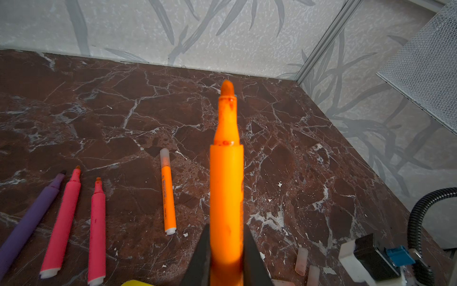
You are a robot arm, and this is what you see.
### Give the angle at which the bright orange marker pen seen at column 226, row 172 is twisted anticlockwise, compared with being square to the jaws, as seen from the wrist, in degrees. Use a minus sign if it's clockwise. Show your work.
Ends: upper column 227, row 80; lower column 225, row 285
Axis, lower to upper (right, down, forward): (0.01, -1.00, 0.03)
Fingers: (-0.02, -0.45, 0.89)
Result: -1

